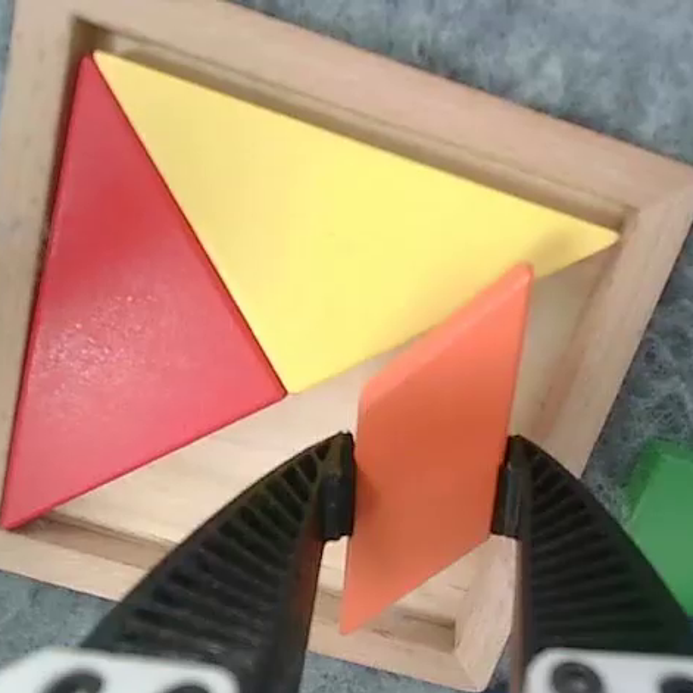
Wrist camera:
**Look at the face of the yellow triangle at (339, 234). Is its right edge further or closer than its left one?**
closer

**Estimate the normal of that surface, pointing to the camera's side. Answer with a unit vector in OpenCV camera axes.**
[-0.13, 0.29, -0.95]

